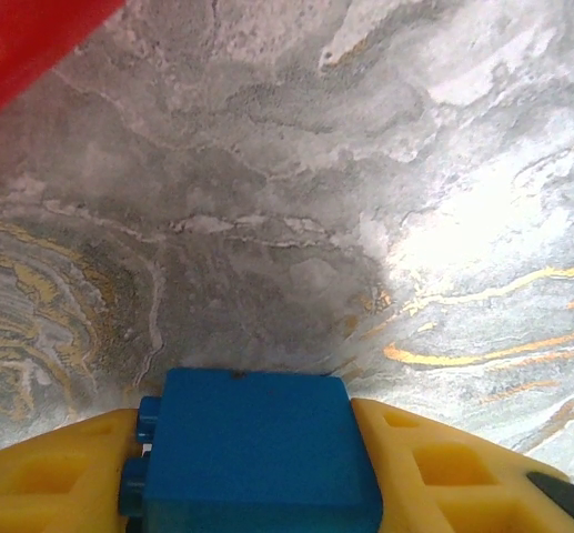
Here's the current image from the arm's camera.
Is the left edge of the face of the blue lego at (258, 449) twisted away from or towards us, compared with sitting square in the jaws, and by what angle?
Towards by 5°
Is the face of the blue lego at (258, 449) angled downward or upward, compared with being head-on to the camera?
Up
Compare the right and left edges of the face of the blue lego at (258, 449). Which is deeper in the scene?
Right
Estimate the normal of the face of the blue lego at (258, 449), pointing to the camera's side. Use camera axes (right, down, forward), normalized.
(0.13, -0.91, -0.39)
